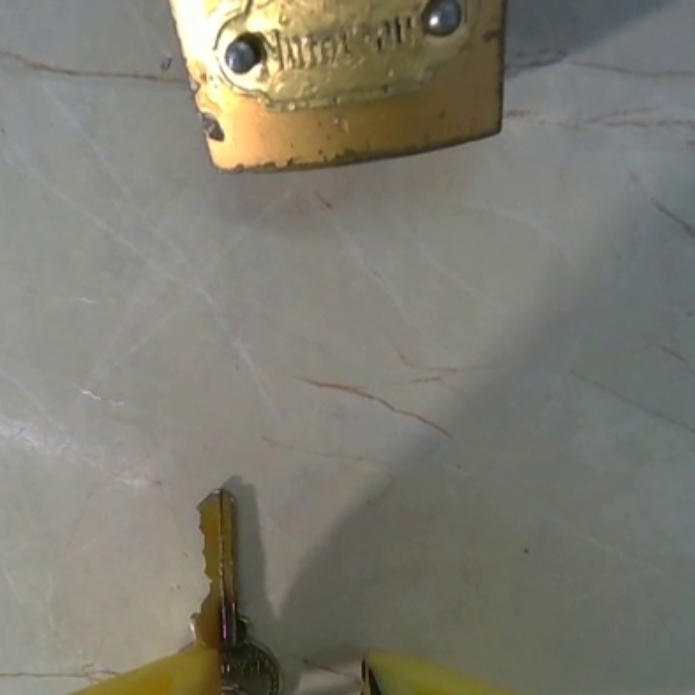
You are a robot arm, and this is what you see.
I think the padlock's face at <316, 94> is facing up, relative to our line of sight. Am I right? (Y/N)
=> N
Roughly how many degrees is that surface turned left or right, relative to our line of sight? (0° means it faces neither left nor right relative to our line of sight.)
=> left by 6 deg
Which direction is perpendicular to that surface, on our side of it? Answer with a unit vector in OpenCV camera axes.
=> [-0.07, 0.62, -0.78]
